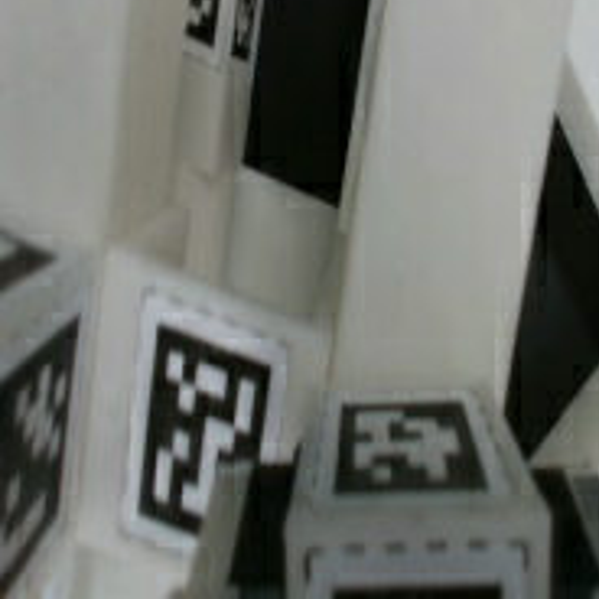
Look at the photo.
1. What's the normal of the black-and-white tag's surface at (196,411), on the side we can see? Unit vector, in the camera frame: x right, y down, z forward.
x=-0.06, y=0.17, z=-0.98
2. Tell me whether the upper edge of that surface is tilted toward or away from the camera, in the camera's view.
Toward the camera
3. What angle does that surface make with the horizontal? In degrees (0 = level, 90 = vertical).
4°
